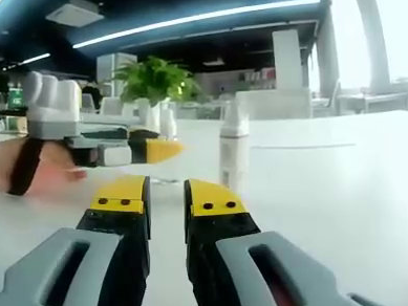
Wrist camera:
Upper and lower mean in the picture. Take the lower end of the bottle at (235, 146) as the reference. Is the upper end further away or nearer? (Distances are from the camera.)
nearer
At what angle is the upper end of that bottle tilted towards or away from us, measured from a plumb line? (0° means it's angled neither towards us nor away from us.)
4 degrees away
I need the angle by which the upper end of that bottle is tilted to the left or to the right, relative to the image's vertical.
1 degree right
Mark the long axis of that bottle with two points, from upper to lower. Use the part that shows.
(235, 100) and (232, 193)
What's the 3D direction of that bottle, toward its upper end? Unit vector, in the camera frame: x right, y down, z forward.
x=0.01, y=-0.98, z=-0.18
